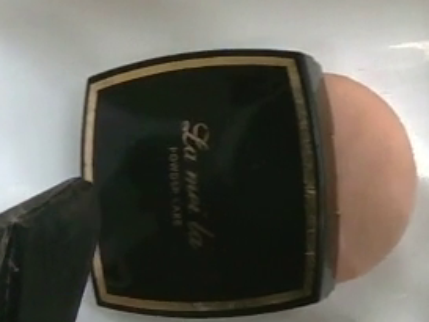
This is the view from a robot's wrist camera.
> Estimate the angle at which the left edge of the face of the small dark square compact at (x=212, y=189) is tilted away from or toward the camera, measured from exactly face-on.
Away by 16 degrees.
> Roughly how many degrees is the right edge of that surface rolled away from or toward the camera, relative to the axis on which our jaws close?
Toward by 8 degrees.
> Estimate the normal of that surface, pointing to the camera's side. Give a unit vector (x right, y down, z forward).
(-0.28, -0.02, -0.96)
